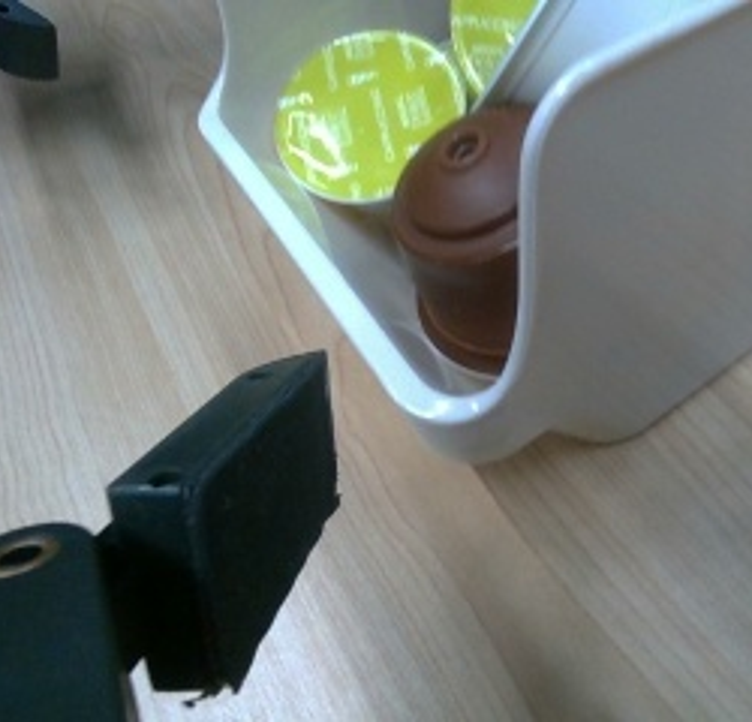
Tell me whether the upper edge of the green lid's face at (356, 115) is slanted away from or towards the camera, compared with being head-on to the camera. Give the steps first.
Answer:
Normal (right, down, forward): (-0.30, -0.24, -0.92)
Result: away
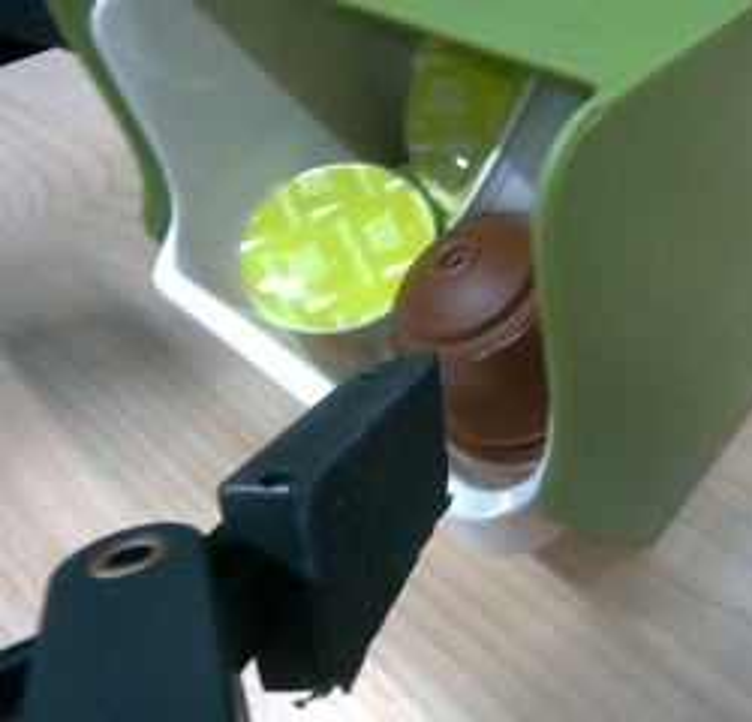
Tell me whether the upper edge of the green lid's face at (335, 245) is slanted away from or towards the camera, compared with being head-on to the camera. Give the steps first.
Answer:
Normal (right, down, forward): (-0.32, -0.32, -0.89)
Result: away
